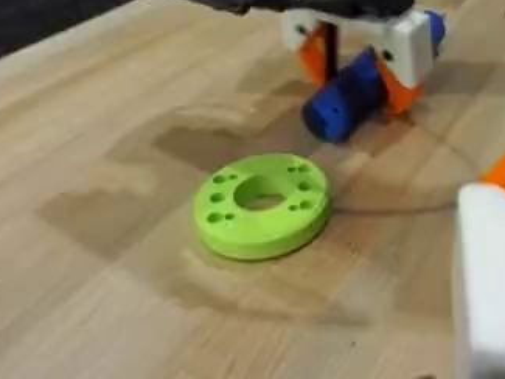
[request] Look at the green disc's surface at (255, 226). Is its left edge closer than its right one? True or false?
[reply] false
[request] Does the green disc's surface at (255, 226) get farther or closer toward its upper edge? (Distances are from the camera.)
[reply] farther
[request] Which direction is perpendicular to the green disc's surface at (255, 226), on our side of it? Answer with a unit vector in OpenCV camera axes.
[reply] x=-0.16, y=-0.75, z=-0.65
